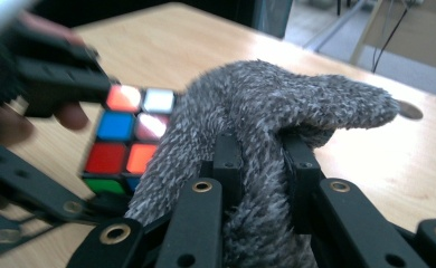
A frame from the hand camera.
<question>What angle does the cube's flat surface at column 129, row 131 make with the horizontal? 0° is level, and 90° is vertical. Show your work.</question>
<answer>Normal (right, down, forward): (0.13, -0.55, -0.82)
Up: (0.05, -0.72, -0.70)
Result: 13 deg</answer>
